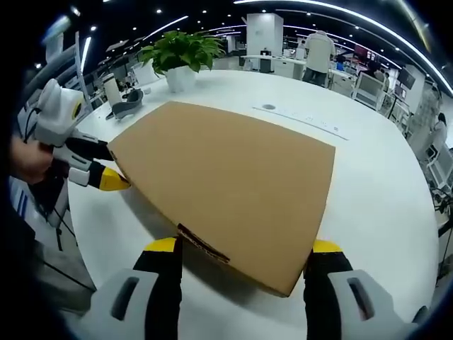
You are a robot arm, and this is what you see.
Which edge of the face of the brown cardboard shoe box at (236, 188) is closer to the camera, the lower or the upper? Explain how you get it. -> Normal (right, down, forward): [-0.11, -0.65, -0.75]
Result: Lower.
